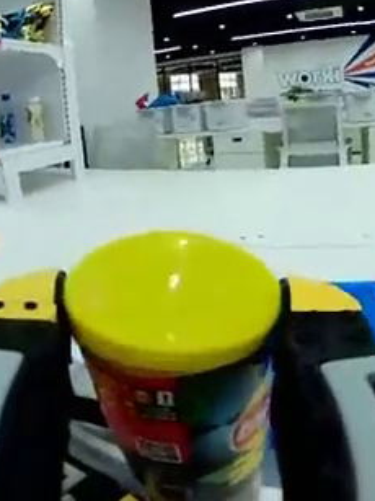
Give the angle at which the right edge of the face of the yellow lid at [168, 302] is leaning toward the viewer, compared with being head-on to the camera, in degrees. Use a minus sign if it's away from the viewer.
-2
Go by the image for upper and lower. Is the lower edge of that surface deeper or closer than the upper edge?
closer
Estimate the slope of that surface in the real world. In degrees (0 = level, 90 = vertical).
18 deg
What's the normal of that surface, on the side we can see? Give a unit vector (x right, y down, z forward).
(0.05, -0.76, -0.65)
